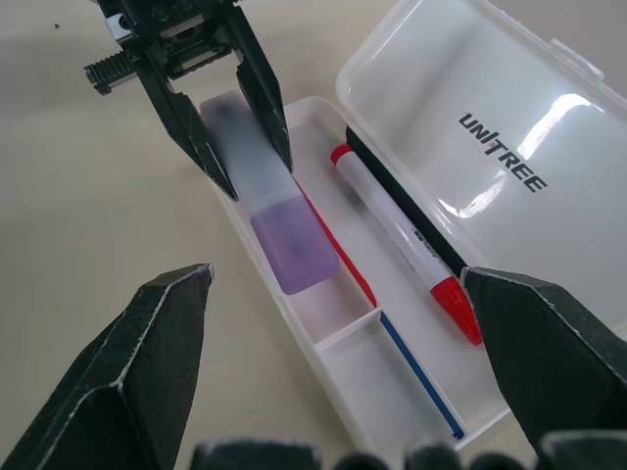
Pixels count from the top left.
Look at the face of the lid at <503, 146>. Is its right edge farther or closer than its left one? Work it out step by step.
Normal (right, down, forward): [-0.61, -0.04, -0.79]
Result: closer
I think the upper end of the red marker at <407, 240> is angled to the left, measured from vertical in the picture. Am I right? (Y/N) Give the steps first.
Ends: upper <337, 147>; lower <483, 341>
Result: Y
